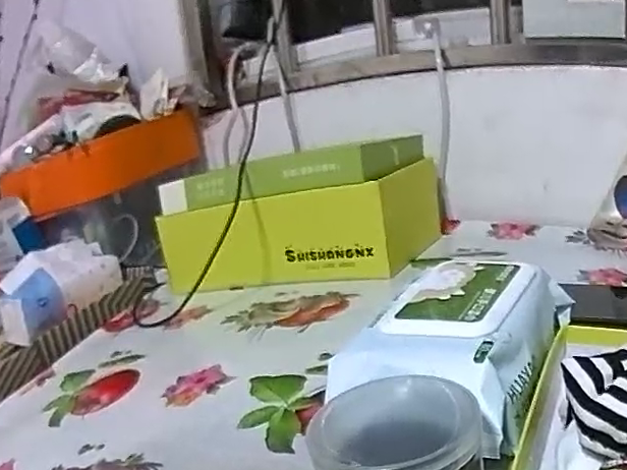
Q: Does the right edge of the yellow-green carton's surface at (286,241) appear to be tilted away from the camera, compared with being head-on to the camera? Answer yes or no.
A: No
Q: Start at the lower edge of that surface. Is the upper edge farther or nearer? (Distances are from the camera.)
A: Nearer
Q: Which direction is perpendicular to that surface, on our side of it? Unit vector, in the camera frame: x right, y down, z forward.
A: [-0.46, 0.30, -0.84]
